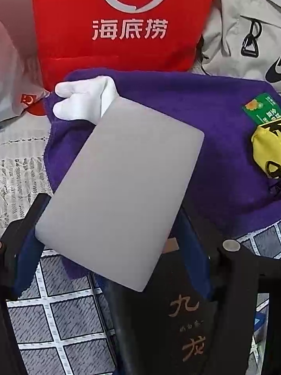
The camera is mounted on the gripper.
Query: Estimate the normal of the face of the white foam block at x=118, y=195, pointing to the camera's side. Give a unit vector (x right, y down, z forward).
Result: x=0.16, y=-0.28, z=-0.95
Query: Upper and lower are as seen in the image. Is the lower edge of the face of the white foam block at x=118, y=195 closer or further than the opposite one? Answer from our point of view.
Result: Closer
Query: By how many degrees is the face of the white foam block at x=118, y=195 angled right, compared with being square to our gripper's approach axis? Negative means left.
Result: 3
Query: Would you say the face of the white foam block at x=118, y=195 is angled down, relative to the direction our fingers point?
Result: No
